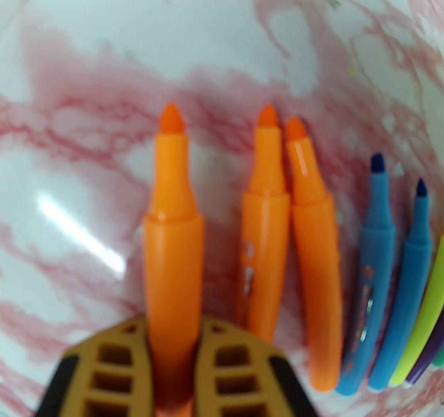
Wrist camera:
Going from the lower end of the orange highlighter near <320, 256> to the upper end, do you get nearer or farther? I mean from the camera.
Nearer

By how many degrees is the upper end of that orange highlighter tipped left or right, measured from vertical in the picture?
7° left

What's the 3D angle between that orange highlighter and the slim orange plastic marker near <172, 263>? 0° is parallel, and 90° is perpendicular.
17°

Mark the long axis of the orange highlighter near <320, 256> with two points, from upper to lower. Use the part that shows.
<289, 118> and <322, 392>

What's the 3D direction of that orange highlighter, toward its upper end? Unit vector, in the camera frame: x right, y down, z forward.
(-0.27, -0.94, -0.19)

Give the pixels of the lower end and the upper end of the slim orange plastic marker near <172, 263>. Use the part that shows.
<172, 415> and <173, 104>

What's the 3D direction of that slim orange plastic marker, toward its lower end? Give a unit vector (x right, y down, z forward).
(-0.03, 0.99, 0.16)

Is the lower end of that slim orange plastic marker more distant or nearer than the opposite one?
More distant

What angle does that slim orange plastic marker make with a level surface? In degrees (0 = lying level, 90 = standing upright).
2°

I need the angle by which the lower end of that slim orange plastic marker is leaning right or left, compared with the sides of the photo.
0°

